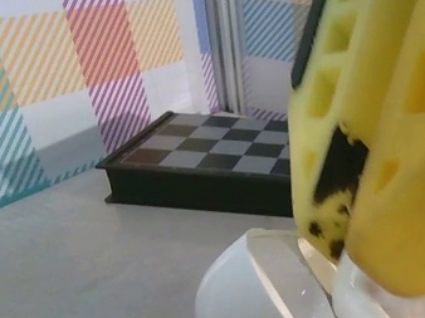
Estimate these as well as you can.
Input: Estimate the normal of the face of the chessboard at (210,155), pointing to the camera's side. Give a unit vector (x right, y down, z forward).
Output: (-0.10, -0.91, -0.40)
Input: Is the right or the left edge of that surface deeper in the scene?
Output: Left
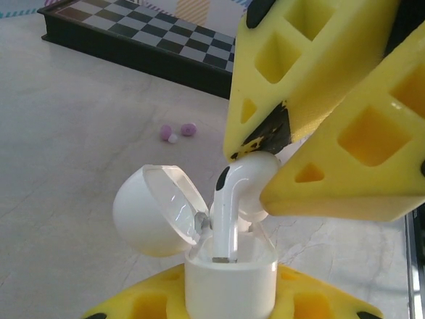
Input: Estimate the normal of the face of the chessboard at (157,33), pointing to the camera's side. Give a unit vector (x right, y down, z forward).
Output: (0.25, -0.71, -0.66)
